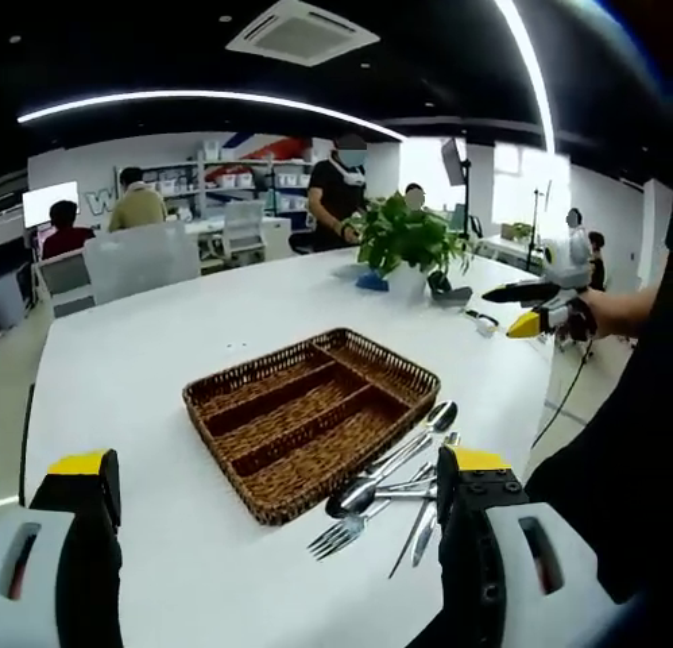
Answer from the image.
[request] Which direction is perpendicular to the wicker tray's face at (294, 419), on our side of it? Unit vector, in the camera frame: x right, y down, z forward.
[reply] (0.08, -0.89, -0.45)
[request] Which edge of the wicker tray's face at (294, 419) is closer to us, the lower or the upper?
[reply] lower
